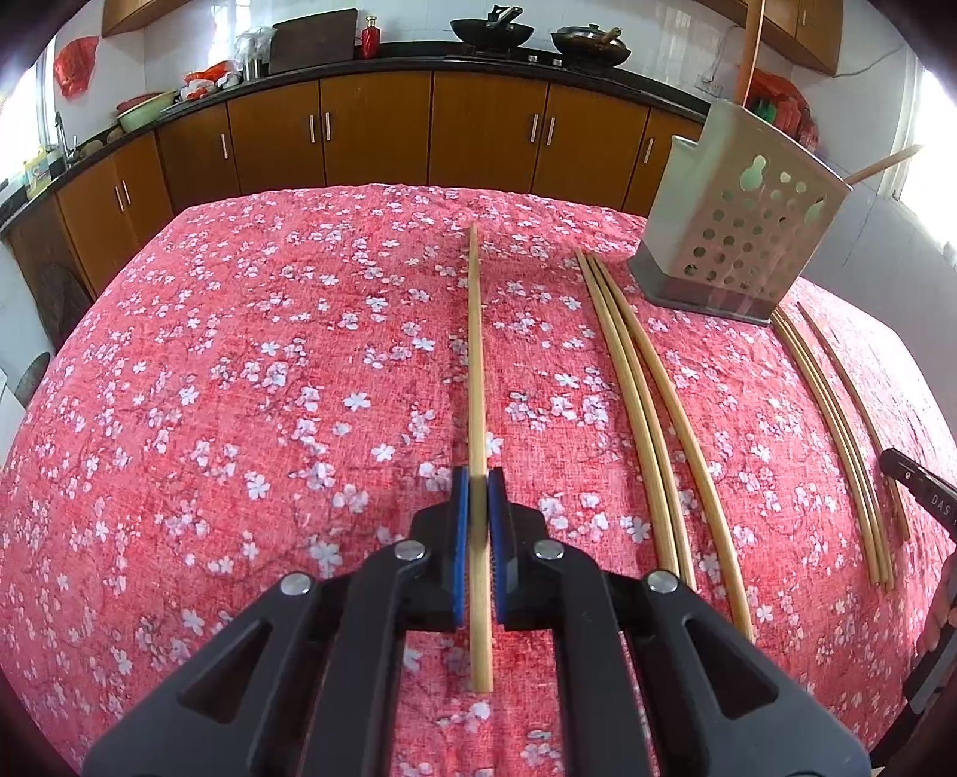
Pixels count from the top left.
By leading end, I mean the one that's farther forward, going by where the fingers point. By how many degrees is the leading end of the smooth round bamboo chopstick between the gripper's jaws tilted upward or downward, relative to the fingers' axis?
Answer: 36° upward
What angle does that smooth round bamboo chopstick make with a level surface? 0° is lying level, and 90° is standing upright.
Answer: 1°
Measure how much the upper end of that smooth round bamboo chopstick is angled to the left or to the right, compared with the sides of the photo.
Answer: 1° to the left
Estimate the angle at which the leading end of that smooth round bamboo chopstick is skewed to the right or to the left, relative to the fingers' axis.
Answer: 1° to the left
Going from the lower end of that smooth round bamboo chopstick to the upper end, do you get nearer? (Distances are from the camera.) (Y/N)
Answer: N
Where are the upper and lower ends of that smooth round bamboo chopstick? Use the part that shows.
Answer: (473,225) and (481,692)
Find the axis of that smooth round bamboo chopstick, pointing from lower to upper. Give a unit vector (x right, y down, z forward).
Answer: [-0.02, -0.77, 0.63]
